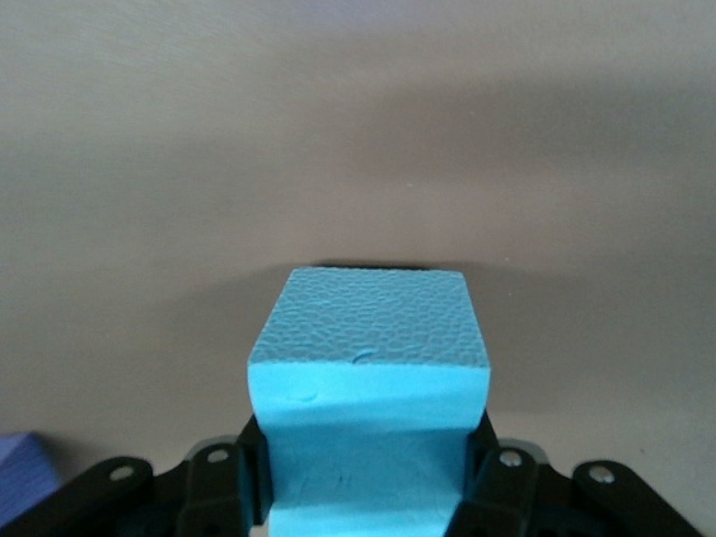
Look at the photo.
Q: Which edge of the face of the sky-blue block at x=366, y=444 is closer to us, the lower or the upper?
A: upper
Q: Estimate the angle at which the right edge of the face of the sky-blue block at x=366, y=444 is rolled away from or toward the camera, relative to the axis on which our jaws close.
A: away by 1 degree
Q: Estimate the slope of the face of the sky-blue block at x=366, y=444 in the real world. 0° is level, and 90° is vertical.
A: 1 degree
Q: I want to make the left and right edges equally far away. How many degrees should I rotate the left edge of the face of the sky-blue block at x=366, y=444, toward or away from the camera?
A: turn it toward the camera by 3 degrees
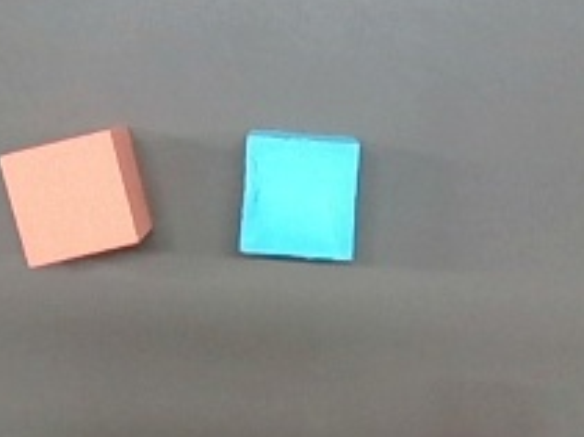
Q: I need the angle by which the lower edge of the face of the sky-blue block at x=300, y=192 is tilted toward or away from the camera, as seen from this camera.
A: away by 8 degrees
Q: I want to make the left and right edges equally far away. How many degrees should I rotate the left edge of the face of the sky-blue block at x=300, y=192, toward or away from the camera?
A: turn it toward the camera by 1 degree
